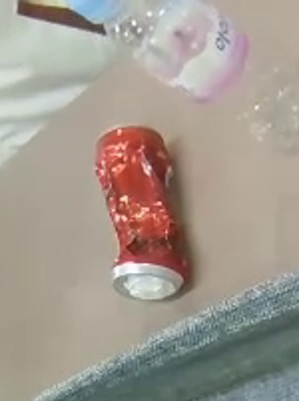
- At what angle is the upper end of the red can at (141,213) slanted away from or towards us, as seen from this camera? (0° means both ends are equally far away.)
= 33° away from us
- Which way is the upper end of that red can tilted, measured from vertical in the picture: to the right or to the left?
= to the left
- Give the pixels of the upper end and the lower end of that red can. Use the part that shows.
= (120,127) and (160,300)
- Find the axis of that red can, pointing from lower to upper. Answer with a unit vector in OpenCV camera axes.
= x=-0.18, y=-0.81, z=0.55
